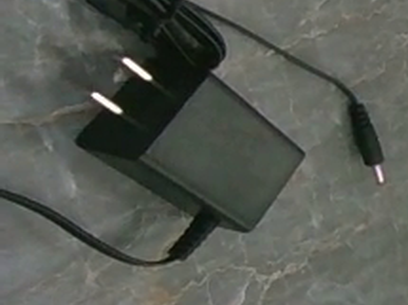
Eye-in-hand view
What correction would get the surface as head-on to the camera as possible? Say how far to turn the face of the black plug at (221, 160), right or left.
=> Turn it 39° left.
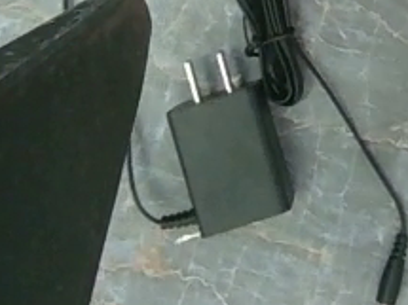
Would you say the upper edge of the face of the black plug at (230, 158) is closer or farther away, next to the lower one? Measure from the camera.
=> Closer.
